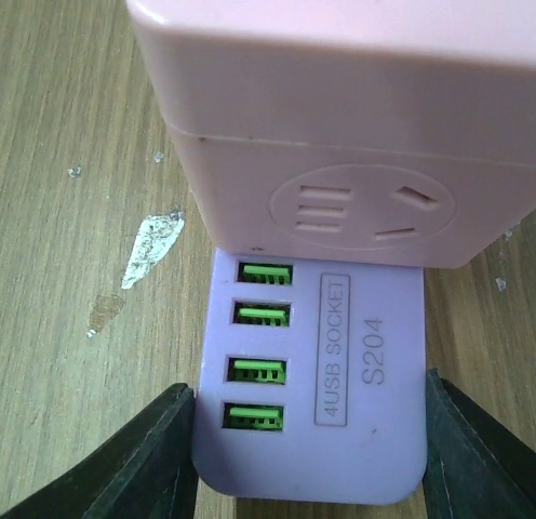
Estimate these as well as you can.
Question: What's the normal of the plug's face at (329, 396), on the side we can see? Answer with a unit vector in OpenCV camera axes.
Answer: [-0.05, -0.31, -0.95]

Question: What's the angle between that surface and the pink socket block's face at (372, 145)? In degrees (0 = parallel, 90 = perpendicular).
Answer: 87 degrees

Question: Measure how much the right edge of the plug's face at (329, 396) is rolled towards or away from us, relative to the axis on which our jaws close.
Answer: away by 3 degrees

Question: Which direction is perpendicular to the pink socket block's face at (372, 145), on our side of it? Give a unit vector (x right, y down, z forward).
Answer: [-0.09, 0.93, -0.35]

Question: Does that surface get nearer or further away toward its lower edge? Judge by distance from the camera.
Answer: further away

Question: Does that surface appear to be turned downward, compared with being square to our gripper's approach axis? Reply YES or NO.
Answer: YES

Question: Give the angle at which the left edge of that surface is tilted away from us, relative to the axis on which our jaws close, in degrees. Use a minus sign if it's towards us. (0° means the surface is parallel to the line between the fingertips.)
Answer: 4

